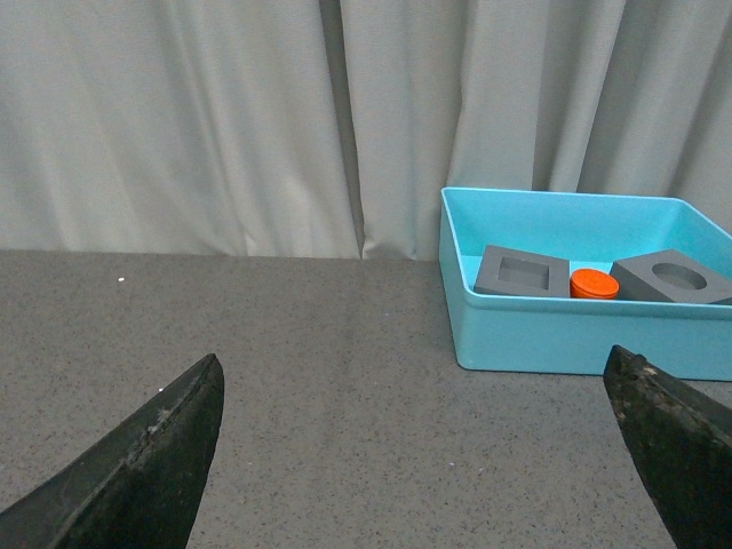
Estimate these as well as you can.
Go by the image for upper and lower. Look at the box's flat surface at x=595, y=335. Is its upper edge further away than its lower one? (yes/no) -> no
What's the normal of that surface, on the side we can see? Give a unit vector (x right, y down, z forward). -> [-0.05, 0.63, -0.77]
